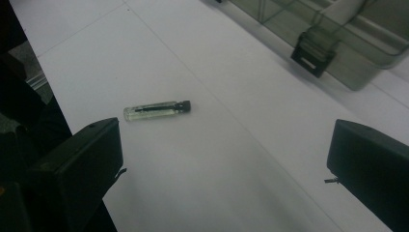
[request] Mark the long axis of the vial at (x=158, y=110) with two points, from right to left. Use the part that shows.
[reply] (x=191, y=105) and (x=123, y=114)
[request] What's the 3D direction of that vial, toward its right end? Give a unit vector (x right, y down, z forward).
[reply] [0.99, -0.13, -0.11]
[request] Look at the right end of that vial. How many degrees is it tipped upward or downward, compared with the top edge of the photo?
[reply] 8° up
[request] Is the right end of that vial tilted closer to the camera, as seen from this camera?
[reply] Yes
